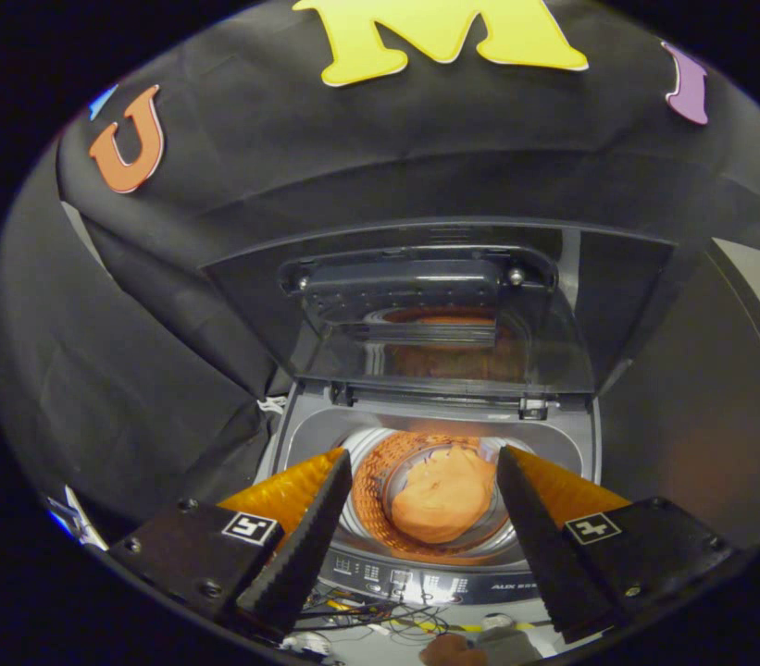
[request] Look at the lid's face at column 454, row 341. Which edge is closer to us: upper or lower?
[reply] upper
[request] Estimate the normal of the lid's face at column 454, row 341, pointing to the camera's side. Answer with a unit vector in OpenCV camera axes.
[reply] (-0.24, 0.74, -0.63)
